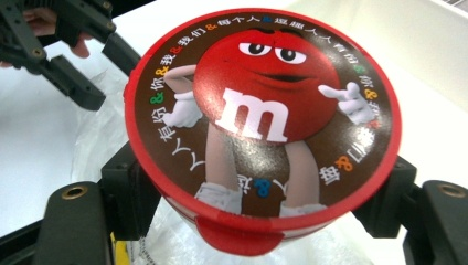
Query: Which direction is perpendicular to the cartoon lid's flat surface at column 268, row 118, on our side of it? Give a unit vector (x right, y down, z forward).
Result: (0.03, -0.49, -0.87)
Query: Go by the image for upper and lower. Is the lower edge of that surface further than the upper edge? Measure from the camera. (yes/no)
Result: No.
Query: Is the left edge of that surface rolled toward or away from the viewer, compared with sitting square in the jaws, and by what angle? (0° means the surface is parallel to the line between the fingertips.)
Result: Toward by 1 degree.
